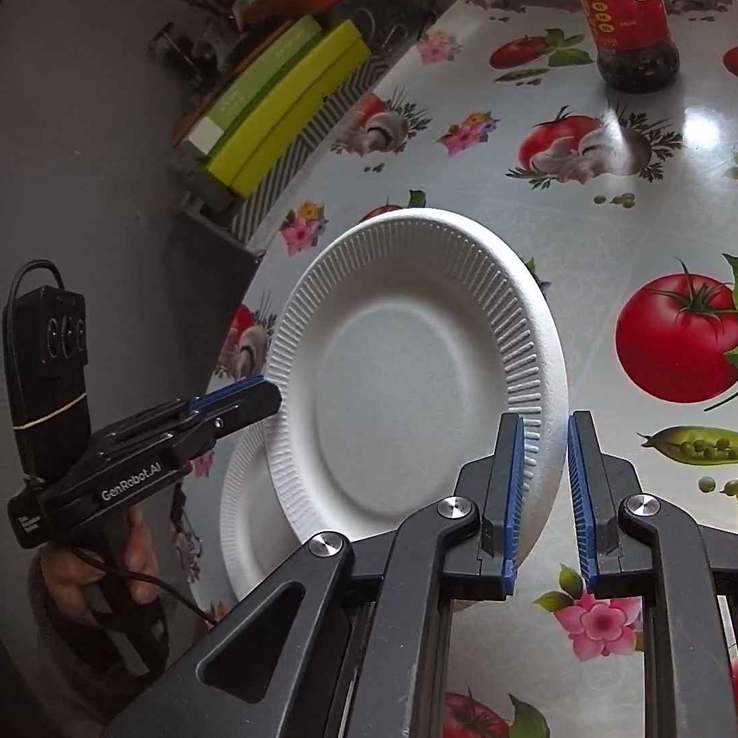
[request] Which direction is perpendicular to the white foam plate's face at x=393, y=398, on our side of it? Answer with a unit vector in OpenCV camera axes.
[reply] [-0.73, -0.14, -0.67]
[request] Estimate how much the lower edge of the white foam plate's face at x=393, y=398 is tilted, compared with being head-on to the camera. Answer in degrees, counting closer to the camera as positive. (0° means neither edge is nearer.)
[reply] 6
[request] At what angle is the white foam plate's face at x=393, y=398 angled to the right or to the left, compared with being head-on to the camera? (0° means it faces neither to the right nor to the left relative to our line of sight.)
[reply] left by 44 degrees
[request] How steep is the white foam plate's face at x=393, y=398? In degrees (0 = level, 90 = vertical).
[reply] 11 degrees
